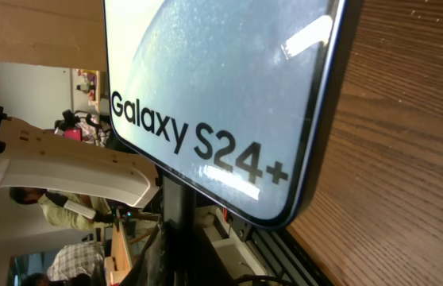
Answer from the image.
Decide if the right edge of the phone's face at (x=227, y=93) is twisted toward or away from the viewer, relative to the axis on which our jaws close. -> toward the viewer
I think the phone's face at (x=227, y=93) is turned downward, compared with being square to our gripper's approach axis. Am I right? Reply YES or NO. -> NO
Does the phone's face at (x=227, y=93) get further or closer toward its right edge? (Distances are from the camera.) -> closer
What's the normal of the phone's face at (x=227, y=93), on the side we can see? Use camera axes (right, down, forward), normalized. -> (-0.58, 0.14, -0.80)
